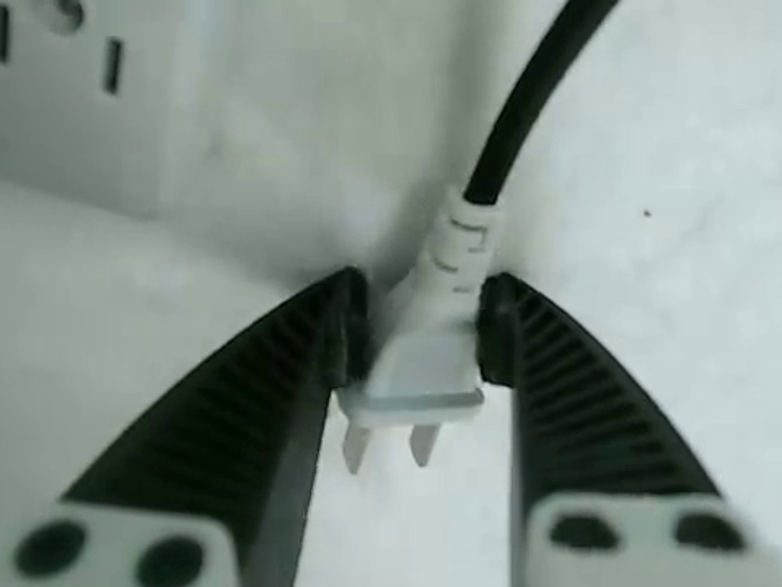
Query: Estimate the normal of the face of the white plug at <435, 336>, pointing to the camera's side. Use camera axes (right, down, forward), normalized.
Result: x=0.01, y=0.66, z=-0.75
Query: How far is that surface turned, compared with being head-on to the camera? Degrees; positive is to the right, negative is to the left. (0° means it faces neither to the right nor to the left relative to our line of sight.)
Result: 4
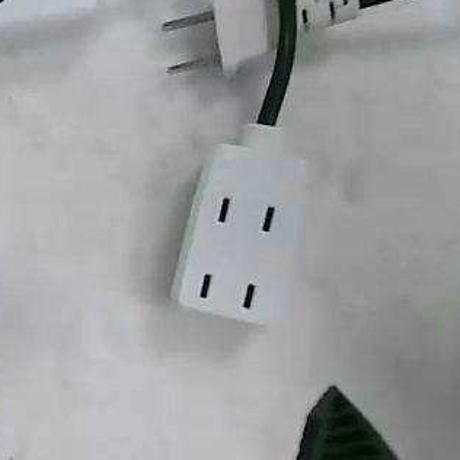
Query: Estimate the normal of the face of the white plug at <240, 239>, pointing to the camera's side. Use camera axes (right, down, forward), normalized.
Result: x=0.13, y=-0.04, z=-0.99
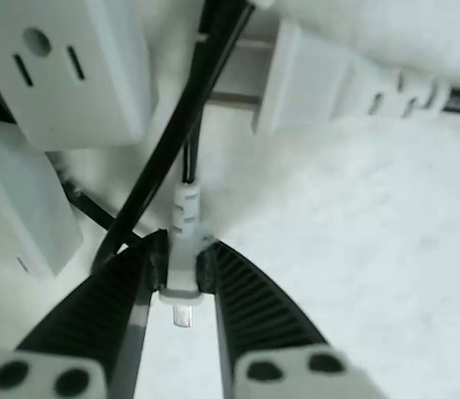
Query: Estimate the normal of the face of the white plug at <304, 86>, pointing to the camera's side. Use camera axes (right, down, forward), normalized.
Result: x=0.15, y=0.67, z=-0.73
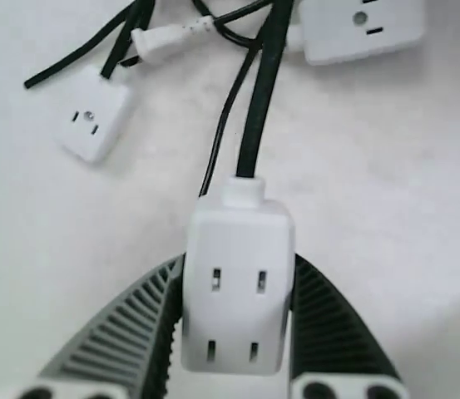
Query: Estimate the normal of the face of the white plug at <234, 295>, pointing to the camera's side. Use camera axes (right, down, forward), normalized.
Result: x=-0.03, y=0.13, z=-0.99
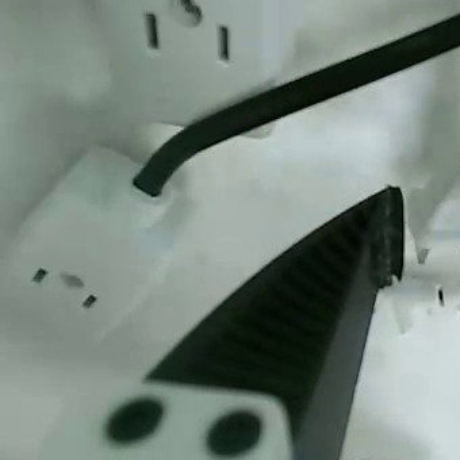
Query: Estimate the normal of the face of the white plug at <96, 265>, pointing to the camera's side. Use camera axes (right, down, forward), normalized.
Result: x=-0.30, y=0.60, z=-0.74
